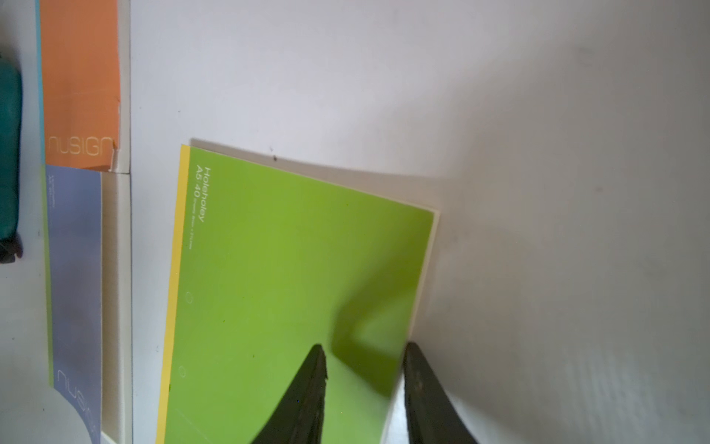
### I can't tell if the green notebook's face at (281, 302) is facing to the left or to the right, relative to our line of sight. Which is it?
left

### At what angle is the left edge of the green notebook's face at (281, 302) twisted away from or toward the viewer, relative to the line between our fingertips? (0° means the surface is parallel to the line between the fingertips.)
away by 23 deg

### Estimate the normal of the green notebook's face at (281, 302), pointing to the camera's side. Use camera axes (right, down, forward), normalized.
[-0.40, 0.07, -0.91]

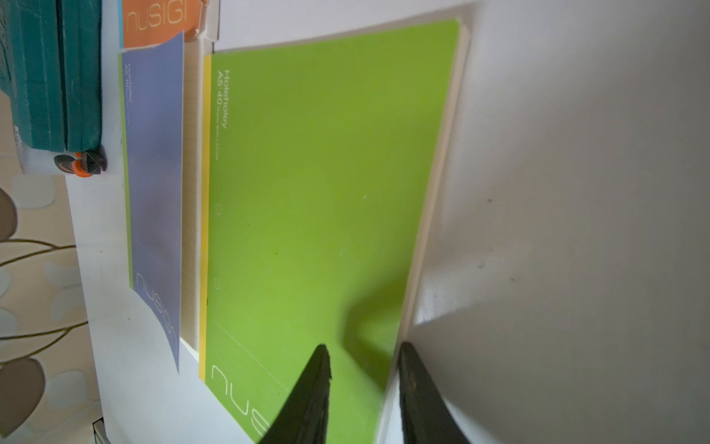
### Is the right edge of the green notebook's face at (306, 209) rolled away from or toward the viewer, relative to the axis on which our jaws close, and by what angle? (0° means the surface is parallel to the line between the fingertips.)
toward by 31 deg

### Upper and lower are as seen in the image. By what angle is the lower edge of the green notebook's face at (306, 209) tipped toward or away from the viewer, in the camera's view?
away by 7 deg

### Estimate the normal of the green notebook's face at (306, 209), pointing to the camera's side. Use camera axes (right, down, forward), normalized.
[-0.53, 0.12, -0.84]

